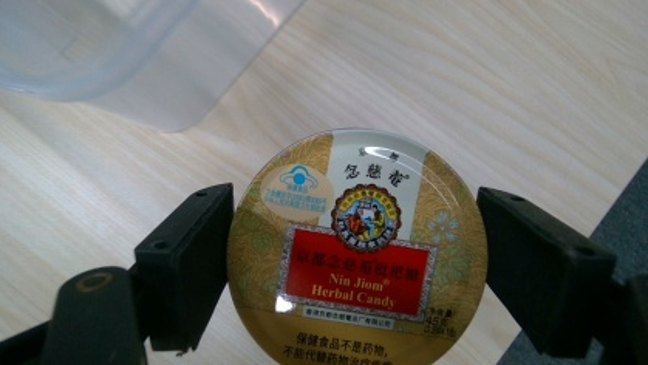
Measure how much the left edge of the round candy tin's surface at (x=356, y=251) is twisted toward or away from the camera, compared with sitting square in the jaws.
away by 2 degrees

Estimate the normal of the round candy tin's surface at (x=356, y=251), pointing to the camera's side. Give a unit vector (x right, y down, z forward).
x=-0.01, y=0.02, z=-1.00

